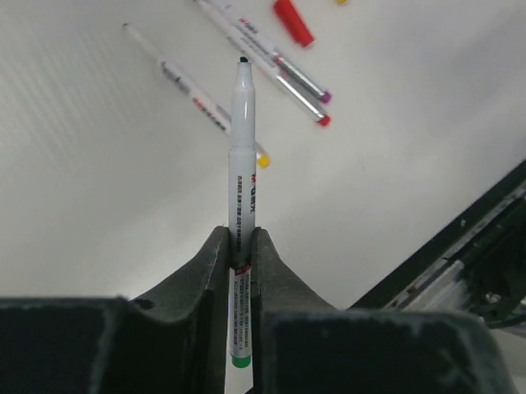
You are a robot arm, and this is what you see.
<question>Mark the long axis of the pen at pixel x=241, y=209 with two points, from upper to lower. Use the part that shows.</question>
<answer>x=244, y=57 and x=239, y=367</answer>
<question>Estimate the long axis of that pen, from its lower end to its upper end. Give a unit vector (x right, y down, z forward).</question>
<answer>x=0.03, y=-0.94, z=-0.35</answer>
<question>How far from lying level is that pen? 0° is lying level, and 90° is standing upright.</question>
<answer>18°</answer>
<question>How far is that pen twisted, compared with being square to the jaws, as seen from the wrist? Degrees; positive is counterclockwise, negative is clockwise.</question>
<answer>-3</answer>
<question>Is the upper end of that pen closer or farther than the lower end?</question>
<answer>Closer</answer>
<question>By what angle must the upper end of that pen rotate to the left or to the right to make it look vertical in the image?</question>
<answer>Turn it to the left by 1°</answer>
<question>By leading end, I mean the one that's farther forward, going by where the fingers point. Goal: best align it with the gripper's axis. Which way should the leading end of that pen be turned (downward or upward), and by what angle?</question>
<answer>Turn it downward by 60°</answer>
